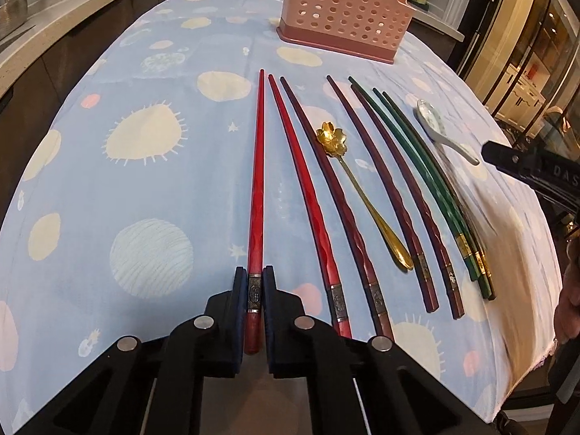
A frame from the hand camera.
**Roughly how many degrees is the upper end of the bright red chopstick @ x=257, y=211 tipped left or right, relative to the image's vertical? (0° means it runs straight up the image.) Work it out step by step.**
Ends: upper x=261, y=69; lower x=252, y=354
Result: Right by 2°.

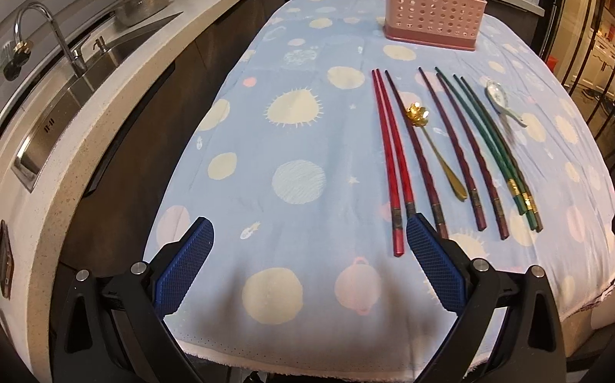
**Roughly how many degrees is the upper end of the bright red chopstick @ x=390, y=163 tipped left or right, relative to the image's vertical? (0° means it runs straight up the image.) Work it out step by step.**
Ends: upper x=372, y=70; lower x=399, y=256
Result: Left by 8°.

